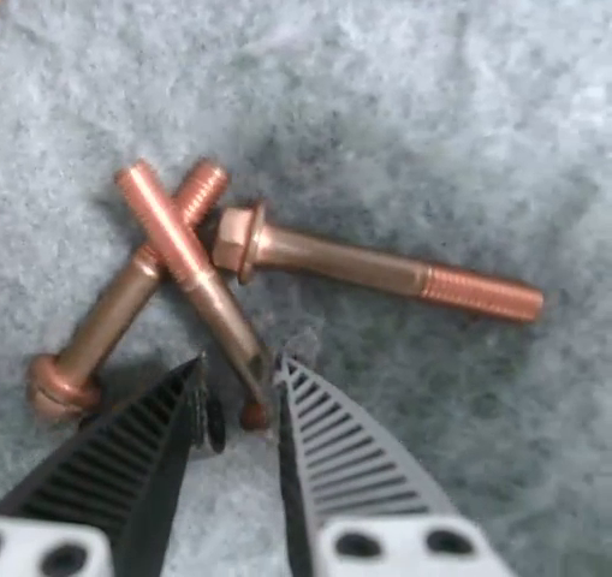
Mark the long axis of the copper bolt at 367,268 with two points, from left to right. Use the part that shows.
217,233 and 541,308

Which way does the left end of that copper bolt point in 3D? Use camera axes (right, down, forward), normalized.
[-0.96, -0.23, -0.14]

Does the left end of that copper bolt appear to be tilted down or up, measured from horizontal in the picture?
up

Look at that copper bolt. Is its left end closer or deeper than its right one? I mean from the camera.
closer

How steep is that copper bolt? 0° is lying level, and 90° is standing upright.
5°

